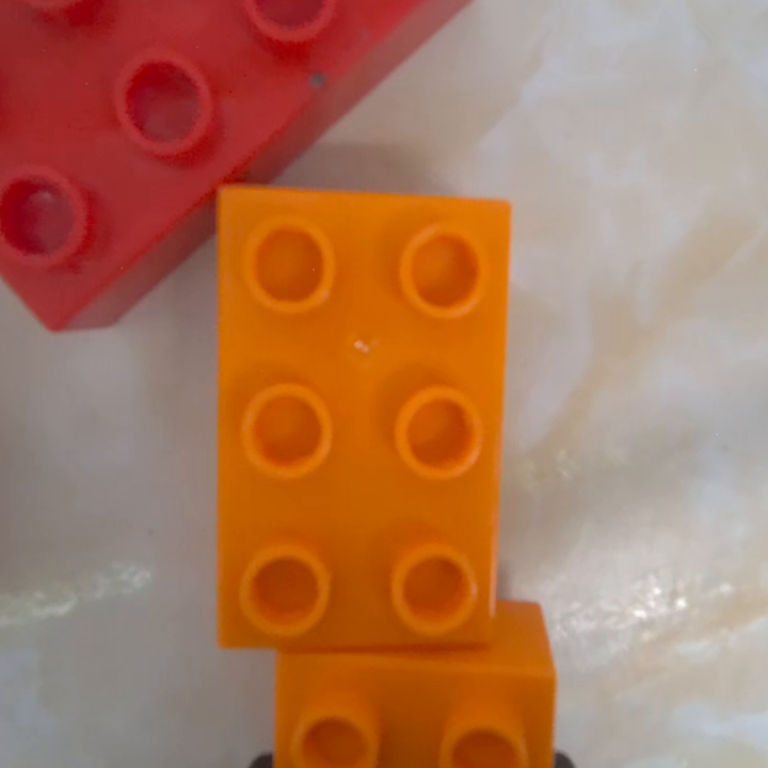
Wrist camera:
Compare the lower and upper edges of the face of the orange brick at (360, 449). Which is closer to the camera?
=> Upper
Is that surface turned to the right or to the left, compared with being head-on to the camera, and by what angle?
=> Left by 2 degrees
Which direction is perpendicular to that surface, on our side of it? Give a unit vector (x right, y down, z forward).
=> (0.01, 0.11, -0.99)
